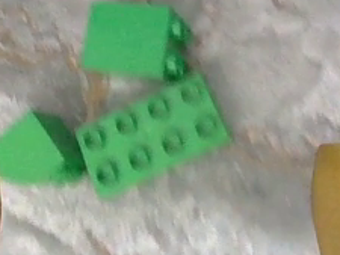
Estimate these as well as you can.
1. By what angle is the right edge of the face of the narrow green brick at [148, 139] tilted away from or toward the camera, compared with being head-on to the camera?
toward by 14°
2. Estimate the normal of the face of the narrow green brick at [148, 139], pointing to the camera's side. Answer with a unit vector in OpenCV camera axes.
(-0.21, -0.02, -0.98)
